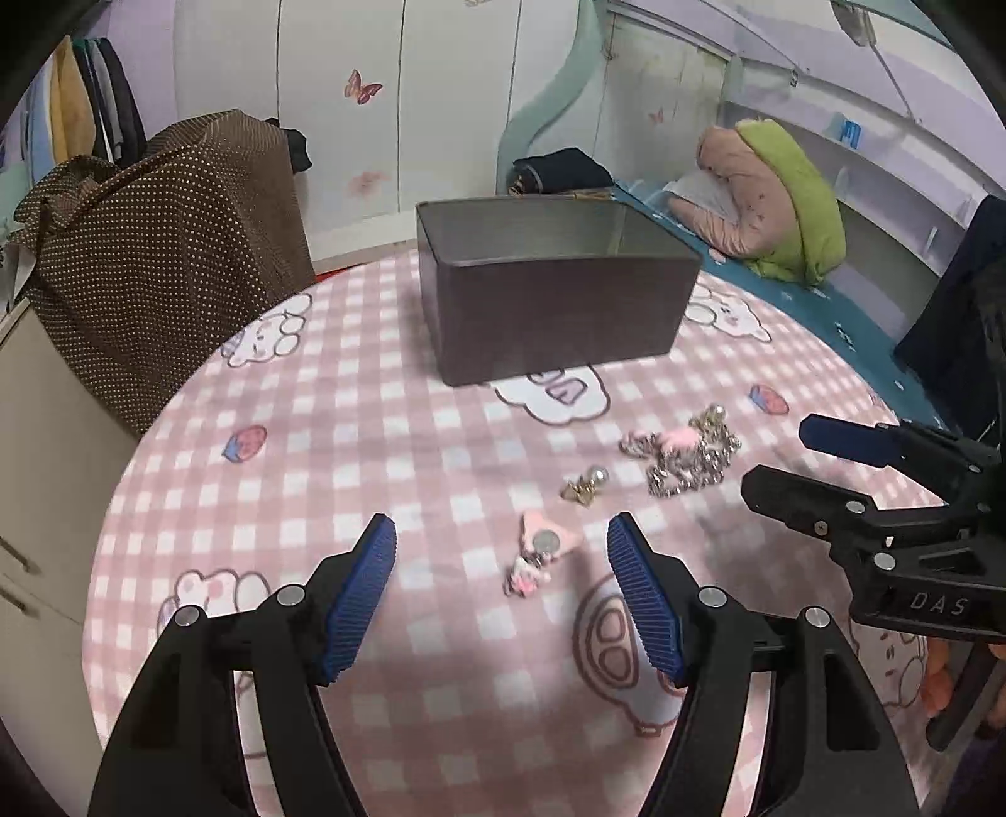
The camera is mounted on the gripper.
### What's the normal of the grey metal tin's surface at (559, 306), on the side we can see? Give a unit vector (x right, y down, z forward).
x=0.28, y=0.72, z=-0.63

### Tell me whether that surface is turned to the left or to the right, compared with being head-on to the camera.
right

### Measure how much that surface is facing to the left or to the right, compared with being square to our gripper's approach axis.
20° right

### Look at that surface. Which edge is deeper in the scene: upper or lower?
lower

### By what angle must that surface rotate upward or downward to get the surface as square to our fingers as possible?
turn it 35° up

